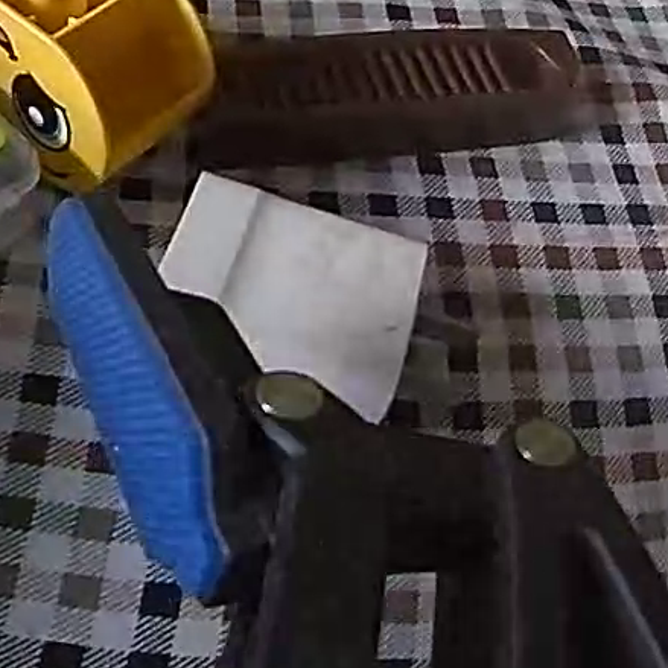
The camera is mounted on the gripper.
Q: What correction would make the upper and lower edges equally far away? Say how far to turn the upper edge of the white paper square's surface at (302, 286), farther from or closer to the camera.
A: Turn it 32 degrees closer to the camera
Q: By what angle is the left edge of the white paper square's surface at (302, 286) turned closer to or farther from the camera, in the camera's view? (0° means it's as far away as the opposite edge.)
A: 17 degrees closer
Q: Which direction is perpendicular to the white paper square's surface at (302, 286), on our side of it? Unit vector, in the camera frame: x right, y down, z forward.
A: (0.28, -0.47, -0.83)
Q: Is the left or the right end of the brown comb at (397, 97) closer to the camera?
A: Left
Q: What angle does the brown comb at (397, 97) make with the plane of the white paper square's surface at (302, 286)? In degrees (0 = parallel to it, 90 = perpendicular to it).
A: 0 degrees
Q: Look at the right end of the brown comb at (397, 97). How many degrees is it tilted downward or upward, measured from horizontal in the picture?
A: 4 degrees up
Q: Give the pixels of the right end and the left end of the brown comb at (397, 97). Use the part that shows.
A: (611, 78) and (179, 110)
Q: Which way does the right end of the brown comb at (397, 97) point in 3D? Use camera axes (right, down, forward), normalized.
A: (0.93, -0.06, 0.35)
